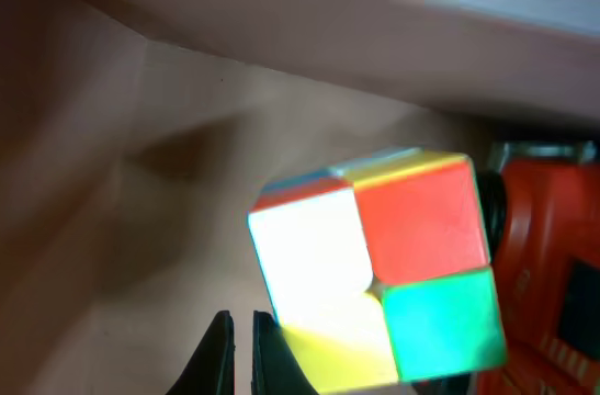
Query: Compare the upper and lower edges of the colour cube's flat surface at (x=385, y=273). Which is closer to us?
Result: upper
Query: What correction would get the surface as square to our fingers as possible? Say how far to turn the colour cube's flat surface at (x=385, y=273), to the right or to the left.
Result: turn it 6 degrees right
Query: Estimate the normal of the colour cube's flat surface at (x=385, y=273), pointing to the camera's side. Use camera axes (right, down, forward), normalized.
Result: (0.04, 0.12, -0.99)
